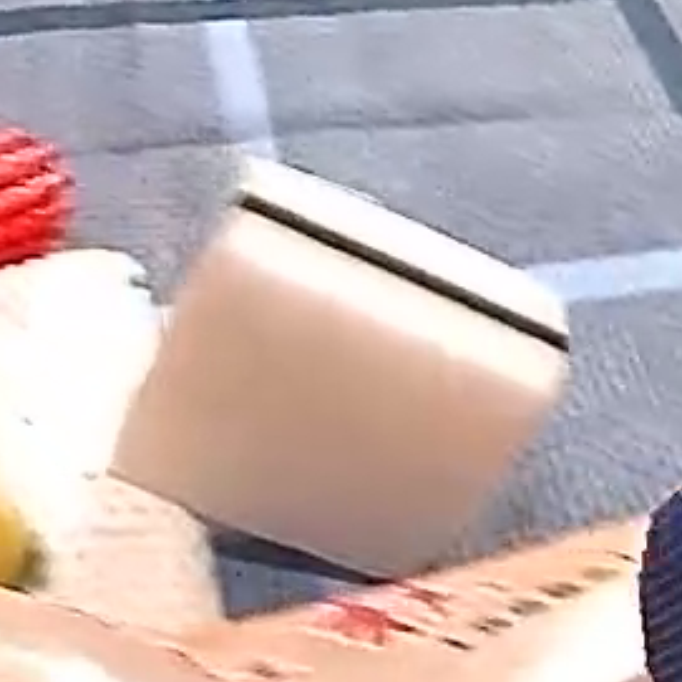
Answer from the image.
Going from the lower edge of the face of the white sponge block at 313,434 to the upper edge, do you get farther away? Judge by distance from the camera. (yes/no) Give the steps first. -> Normal (right, down, forward): [-0.17, 0.63, -0.76]
Result: No.
